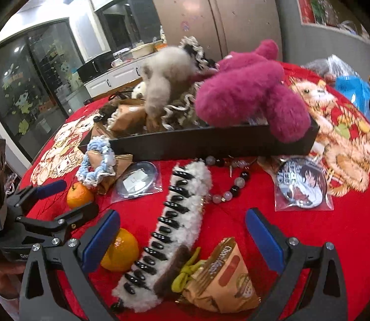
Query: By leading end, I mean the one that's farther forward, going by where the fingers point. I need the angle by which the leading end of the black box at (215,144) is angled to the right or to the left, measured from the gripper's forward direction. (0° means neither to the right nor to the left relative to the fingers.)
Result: Left by 75°.
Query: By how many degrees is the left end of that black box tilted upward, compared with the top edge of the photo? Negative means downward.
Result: -1
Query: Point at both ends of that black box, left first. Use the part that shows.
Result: (110,149) and (319,147)
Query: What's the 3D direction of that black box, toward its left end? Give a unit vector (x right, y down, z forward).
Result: [-0.97, 0.00, 0.25]
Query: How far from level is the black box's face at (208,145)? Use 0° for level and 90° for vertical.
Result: 89°.
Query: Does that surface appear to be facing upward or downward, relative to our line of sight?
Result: Down.
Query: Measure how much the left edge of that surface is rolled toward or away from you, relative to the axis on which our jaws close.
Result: Away by 10°.
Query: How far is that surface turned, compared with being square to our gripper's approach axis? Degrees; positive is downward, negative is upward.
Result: 36
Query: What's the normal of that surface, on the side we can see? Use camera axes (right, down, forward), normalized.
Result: [-0.16, 0.75, -0.64]
